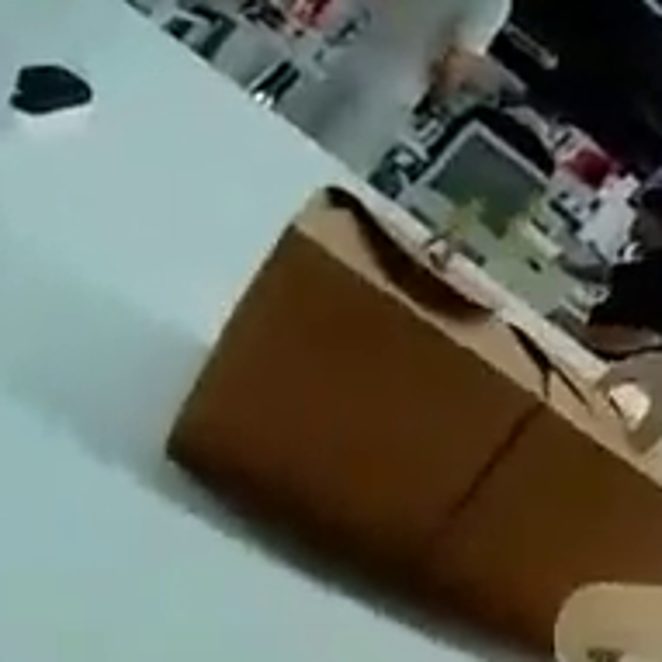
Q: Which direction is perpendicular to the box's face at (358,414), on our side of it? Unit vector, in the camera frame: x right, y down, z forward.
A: (-0.07, 0.30, -0.95)
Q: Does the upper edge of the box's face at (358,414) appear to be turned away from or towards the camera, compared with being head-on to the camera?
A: towards the camera
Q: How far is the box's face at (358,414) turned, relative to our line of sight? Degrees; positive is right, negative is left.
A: -2
